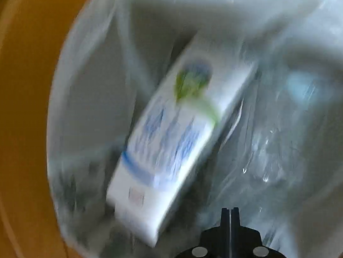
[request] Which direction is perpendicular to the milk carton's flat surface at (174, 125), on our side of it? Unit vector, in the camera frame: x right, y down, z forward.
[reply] (-0.38, -0.07, -0.92)
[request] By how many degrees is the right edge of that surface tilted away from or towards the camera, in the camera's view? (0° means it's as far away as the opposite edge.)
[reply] 22 degrees towards
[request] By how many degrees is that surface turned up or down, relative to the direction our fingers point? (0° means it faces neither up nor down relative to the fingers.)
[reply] 9 degrees up
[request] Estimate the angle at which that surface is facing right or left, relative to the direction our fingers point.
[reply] 5 degrees left
